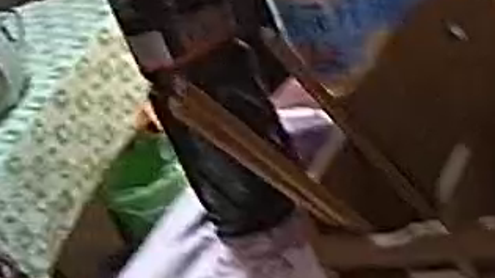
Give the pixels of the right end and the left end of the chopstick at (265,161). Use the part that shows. (364,235) and (168,86)
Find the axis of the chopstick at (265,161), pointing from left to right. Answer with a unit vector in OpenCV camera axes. [0.77, 0.58, 0.26]
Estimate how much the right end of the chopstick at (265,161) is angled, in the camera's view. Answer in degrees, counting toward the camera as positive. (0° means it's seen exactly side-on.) -17
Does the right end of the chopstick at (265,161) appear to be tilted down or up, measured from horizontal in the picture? down
